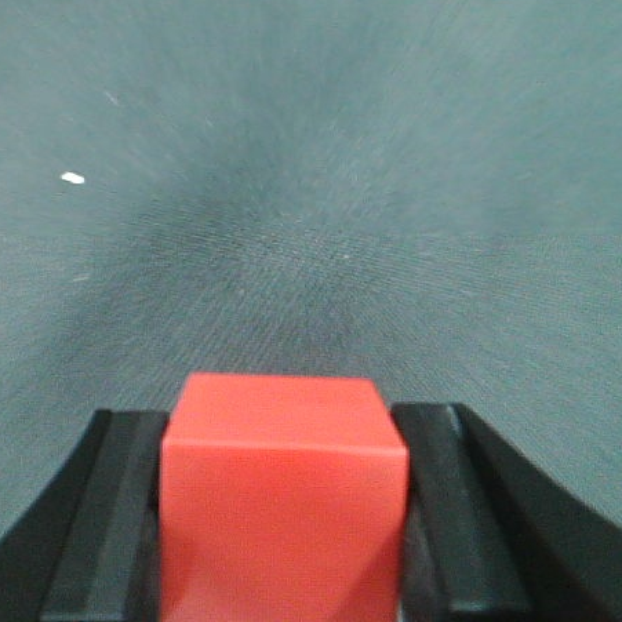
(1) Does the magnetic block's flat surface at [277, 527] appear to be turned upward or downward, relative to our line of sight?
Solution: Down.
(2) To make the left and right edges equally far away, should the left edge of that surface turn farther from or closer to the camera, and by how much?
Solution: Turn it farther from the camera by 1°.
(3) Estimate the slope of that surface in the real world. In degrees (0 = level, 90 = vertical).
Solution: 31°.
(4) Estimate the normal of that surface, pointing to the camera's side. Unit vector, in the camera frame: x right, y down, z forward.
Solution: x=0.06, y=0.31, z=-0.95
